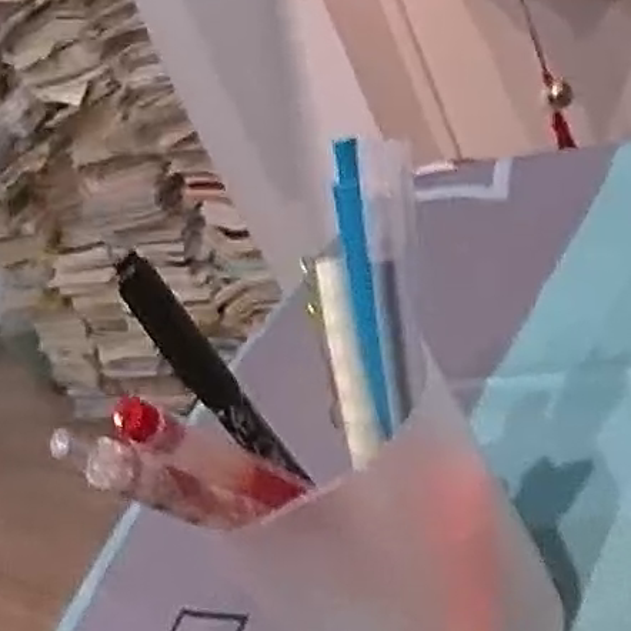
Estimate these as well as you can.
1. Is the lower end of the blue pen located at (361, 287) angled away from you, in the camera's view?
yes
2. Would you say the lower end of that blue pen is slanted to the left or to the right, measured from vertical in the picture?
right
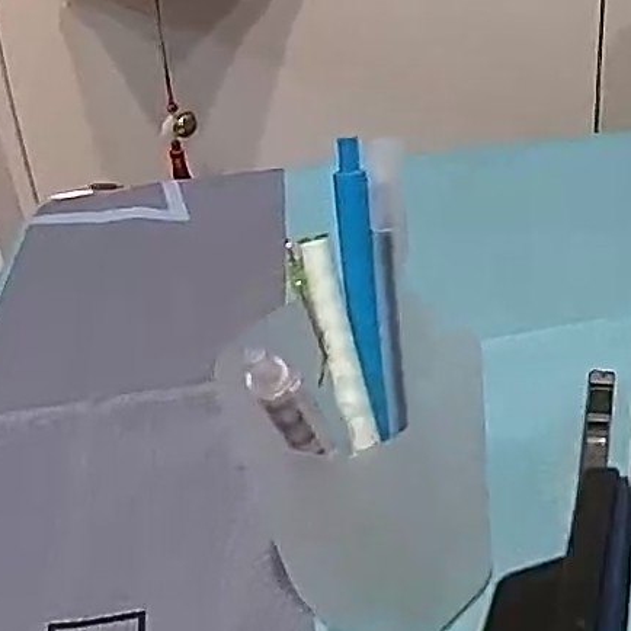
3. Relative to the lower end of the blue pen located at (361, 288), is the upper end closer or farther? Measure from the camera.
closer
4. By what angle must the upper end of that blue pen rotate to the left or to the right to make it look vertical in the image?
turn it 7° right
